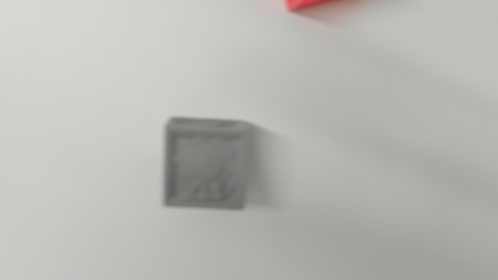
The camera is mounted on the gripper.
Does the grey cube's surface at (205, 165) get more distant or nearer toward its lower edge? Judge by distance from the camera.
more distant
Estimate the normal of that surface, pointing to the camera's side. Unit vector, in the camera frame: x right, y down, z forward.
(0.09, 0.10, -0.99)
